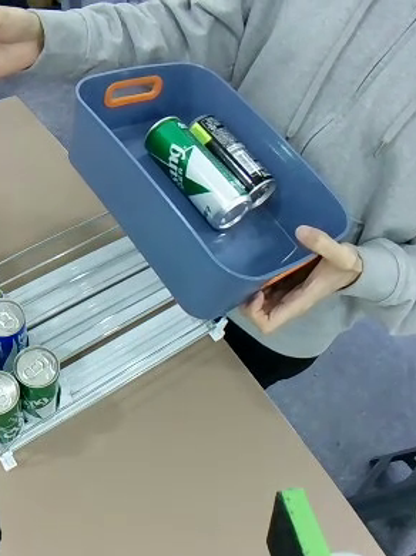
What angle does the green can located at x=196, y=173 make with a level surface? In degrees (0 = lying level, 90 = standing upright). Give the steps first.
Ends: upper x=152, y=126; lower x=239, y=220
Axis, lower to upper (right, down, forward): [-0.62, -0.76, 0.20]
Up: [0.28, -0.55, -0.79]
Result: 5 degrees

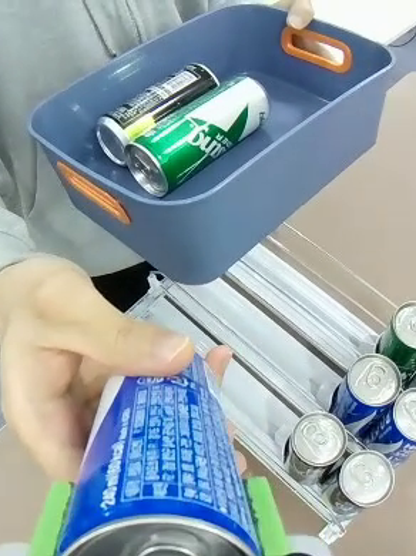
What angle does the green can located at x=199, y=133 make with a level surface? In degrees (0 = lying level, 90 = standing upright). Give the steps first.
Ends: right x=264, y=89; left x=135, y=178
Axis, left to right (right, down, forward): [0.70, -0.62, 0.37]
Up: [-0.06, -0.51, -0.86]
Result: 3 degrees

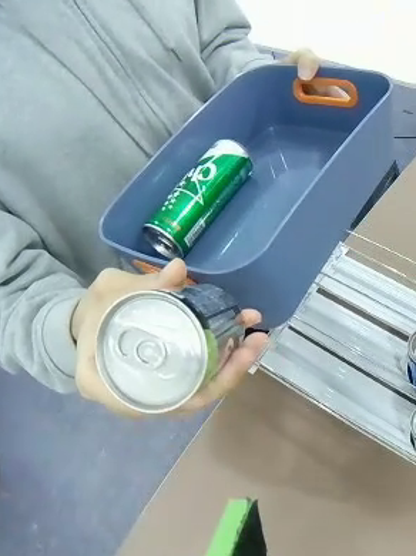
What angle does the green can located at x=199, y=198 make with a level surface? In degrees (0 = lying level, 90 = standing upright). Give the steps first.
Ends: upper x=244, y=149; lower x=155, y=249
Axis, lower to upper (right, down, forward): [0.59, -0.75, 0.29]
Up: [-0.39, -0.51, -0.77]
Result: 4 degrees

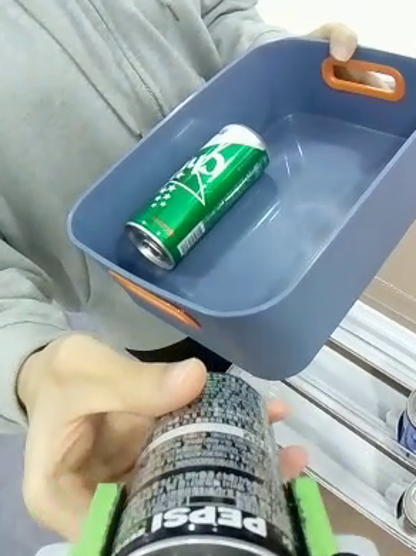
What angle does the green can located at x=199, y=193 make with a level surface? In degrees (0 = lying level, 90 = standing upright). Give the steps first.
Ends: upper x=257, y=134; lower x=142, y=254
Axis, lower to upper (right, down, forward): [0.64, -0.72, 0.26]
Up: [-0.26, -0.51, -0.82]
Result: 1 degree

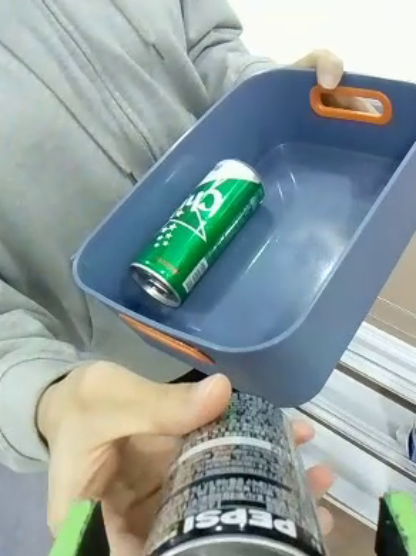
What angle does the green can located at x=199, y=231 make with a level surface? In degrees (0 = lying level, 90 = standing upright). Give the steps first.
Ends: lower x=149, y=294; upper x=251, y=168
Axis, upper to lower (right, down, forward): [-0.56, 0.74, -0.36]
Up: [-0.31, -0.54, -0.78]
Result: 3 degrees

